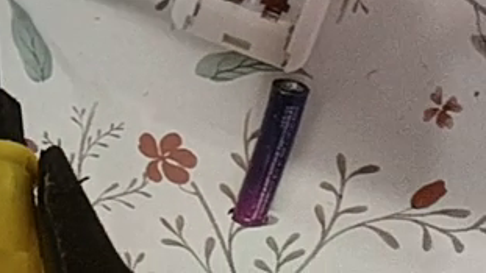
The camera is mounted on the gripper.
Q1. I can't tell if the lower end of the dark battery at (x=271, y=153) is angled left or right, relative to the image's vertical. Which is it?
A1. left

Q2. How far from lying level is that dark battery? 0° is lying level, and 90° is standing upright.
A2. 0°

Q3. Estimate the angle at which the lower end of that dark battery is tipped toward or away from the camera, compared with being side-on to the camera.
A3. 27° away

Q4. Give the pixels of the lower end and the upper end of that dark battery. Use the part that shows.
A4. (x=244, y=226) and (x=294, y=79)

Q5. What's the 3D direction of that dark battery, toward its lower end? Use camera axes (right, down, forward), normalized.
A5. [-0.24, 0.87, 0.44]

